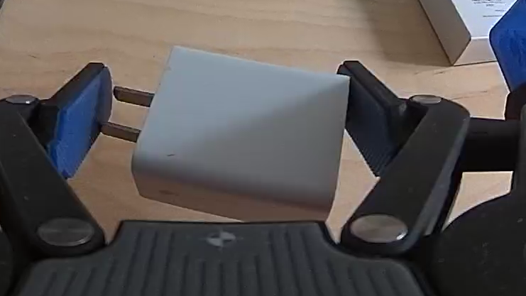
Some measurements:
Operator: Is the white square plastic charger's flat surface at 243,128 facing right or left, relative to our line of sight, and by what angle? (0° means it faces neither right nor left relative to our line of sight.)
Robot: Right by 1°
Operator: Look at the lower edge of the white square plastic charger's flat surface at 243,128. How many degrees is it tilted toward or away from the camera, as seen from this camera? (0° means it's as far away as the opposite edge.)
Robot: Toward by 24°
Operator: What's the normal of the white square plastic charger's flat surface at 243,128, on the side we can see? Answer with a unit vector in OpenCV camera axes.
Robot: (0.06, -0.38, -0.92)
